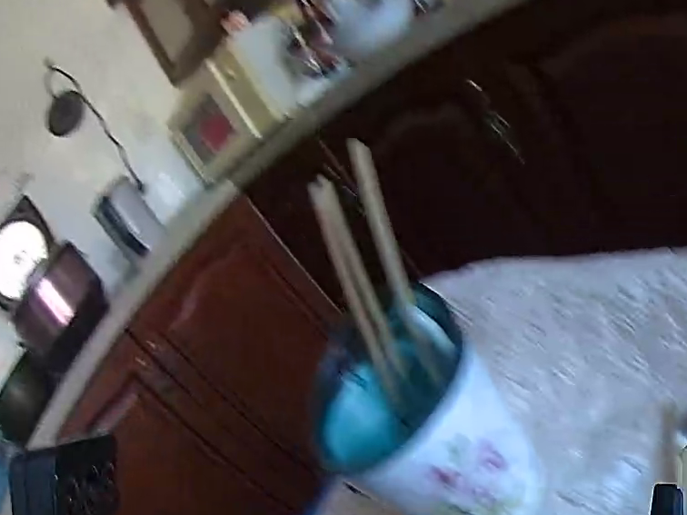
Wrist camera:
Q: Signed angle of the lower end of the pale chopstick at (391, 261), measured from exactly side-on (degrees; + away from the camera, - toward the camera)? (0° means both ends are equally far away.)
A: 4
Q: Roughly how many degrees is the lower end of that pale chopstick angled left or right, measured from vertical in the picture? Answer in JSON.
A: {"direction": "right", "degrees": 18}
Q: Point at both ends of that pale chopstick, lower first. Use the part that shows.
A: (437, 382) and (355, 137)
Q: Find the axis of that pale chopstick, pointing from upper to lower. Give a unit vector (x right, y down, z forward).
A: (0.35, 0.93, 0.03)
